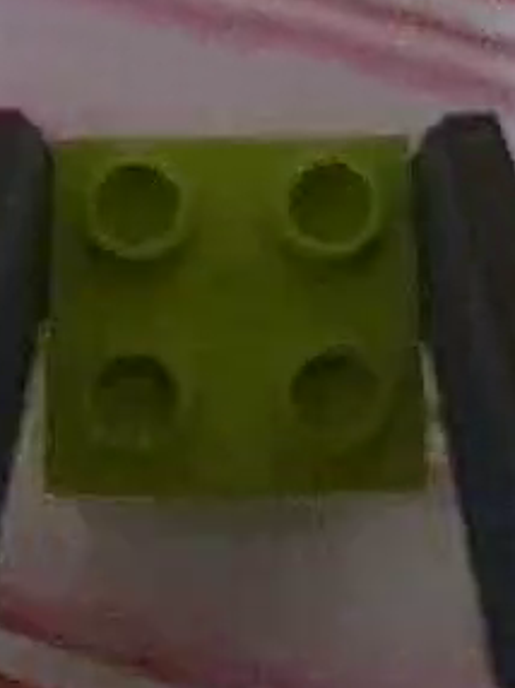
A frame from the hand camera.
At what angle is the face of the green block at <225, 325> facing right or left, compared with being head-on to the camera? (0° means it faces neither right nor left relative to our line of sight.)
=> 3° left
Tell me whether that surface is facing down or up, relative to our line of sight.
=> down
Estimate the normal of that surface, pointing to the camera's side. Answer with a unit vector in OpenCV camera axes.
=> x=-0.03, y=0.19, z=-0.98
